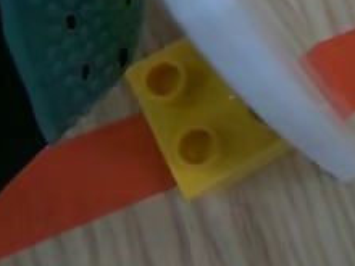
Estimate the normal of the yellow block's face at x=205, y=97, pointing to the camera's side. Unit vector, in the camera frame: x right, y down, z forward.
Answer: (-0.32, -0.02, -0.95)
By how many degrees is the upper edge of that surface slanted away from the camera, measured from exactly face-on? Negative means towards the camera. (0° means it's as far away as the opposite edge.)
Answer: 4
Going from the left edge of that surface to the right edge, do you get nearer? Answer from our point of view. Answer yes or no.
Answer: yes
